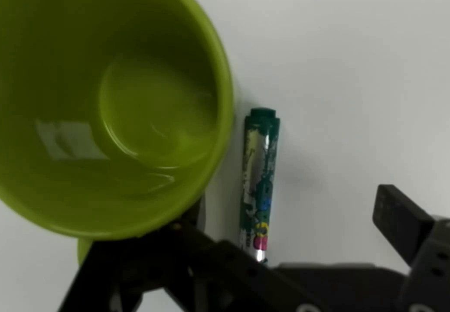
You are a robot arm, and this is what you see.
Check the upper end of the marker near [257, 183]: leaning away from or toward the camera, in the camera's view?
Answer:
toward the camera
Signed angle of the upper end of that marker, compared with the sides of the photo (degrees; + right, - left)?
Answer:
4
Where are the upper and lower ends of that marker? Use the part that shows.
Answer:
[263, 108] and [252, 261]
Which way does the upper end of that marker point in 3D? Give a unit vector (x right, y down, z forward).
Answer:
(0.05, -0.99, -0.15)
